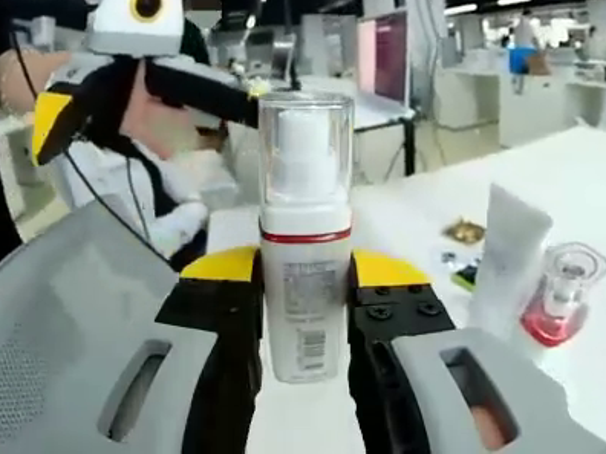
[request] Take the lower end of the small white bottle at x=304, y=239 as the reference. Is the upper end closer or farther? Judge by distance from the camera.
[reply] Closer
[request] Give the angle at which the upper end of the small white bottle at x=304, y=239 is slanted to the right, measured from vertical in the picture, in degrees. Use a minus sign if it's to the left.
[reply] -1
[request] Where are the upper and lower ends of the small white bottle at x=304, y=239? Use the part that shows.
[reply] x=303, y=92 and x=306, y=383
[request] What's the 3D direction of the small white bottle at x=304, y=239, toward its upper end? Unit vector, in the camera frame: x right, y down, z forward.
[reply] (-0.01, -0.92, -0.38)
